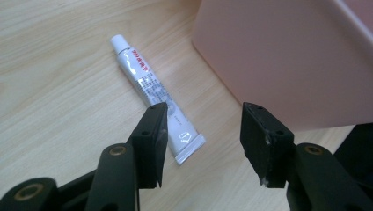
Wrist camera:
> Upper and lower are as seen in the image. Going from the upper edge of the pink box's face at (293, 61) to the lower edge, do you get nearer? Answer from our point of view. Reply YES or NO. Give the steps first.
Normal (right, down, forward): [-0.75, 0.60, -0.29]
Result: NO
